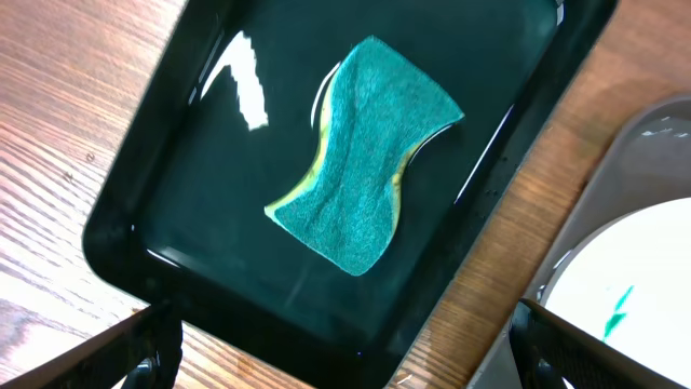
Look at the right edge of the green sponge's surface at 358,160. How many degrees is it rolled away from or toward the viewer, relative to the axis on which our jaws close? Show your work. Normal (right, down, forward): (0.06, 0.16, -0.99)
Line between the fingertips: (1.00, 0.01, 0.00)
Result: 3 degrees away.
